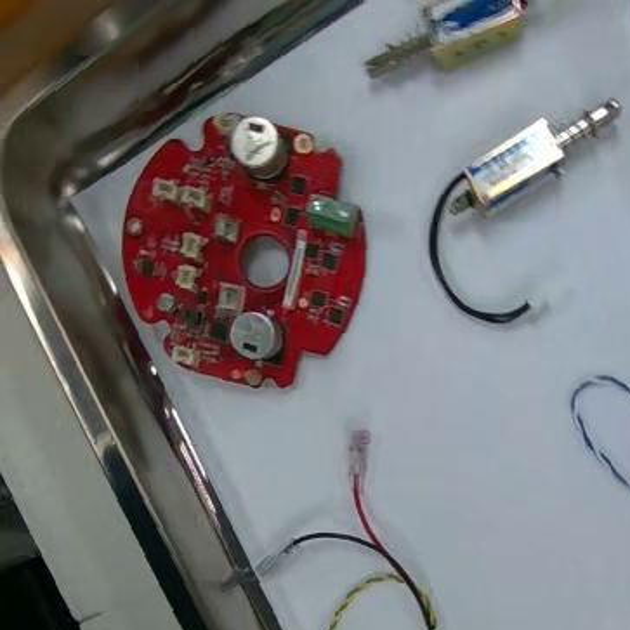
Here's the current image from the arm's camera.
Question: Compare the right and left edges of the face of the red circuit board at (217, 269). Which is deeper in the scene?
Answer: the left edge

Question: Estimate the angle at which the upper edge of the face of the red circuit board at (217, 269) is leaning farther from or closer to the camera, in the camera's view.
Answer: 8° farther from the camera

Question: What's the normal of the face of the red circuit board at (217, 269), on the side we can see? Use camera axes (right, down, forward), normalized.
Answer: x=-0.16, y=-0.08, z=-0.98

